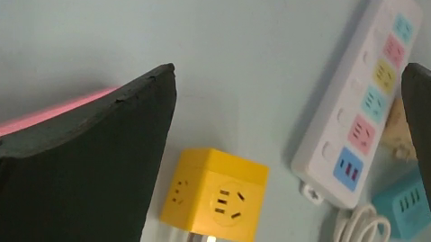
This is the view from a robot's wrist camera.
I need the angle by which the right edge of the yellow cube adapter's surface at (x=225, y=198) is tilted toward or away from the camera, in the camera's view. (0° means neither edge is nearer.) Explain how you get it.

Normal (right, down, forward): [0.44, -0.06, -0.90]
Result: 28° away

